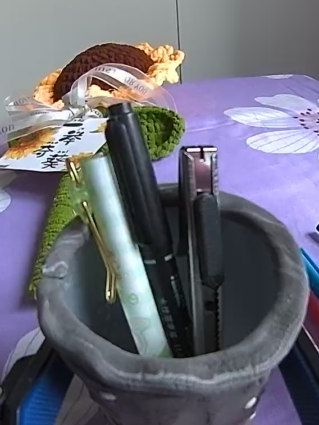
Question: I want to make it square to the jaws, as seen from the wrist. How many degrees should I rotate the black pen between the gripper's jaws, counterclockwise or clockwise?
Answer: Turn it clockwise by 14°

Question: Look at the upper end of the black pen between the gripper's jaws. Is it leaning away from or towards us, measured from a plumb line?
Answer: Away from us

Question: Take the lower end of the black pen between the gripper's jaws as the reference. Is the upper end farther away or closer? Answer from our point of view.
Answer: Closer

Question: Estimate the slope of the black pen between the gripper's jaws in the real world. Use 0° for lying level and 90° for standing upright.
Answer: 63°

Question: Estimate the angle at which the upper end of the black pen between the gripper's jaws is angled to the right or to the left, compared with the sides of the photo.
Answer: To the left by 16°

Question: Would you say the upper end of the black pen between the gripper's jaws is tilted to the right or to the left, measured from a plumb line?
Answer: To the left

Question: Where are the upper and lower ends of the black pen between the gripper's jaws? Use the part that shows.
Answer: (x=116, y=103) and (x=187, y=357)

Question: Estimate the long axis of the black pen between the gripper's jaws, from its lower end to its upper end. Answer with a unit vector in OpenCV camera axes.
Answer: [-0.25, -0.94, -0.21]

